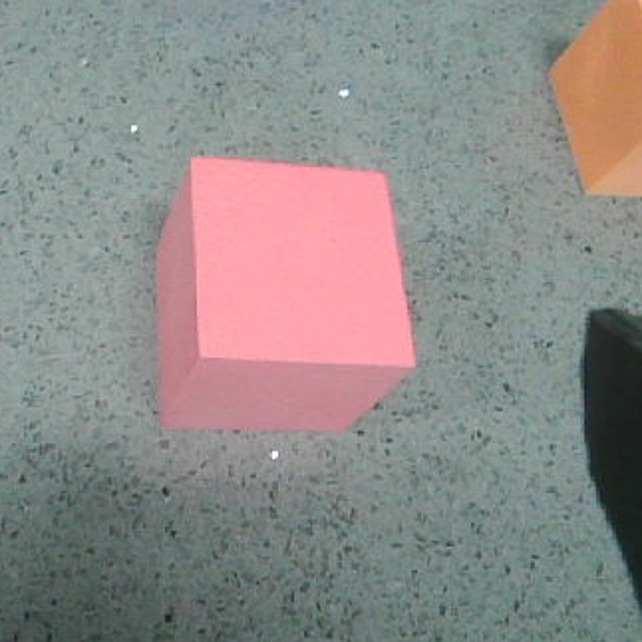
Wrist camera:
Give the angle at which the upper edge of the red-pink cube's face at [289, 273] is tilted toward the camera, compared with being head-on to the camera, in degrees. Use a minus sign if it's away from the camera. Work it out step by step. Normal (right, down, forward): x=0.30, y=-0.37, z=-0.88
Result: -25
